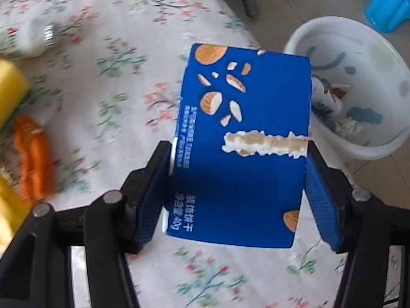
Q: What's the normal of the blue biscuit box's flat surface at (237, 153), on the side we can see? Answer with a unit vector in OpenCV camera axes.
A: (-0.08, -0.03, -1.00)
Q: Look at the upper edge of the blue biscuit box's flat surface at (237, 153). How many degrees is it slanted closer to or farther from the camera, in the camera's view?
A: 2° farther from the camera
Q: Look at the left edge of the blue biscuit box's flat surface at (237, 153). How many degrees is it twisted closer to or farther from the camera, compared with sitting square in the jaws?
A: 1° closer to the camera
